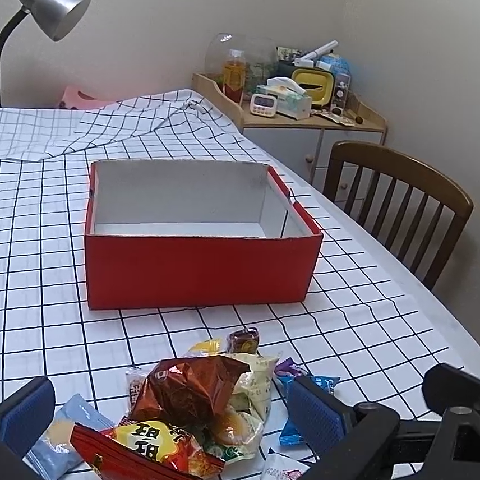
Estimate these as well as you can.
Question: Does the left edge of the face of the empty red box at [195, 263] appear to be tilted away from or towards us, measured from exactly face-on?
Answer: towards

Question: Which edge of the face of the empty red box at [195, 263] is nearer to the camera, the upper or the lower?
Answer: upper

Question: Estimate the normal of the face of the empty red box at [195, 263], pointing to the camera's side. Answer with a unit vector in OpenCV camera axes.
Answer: [0.23, 0.60, -0.77]

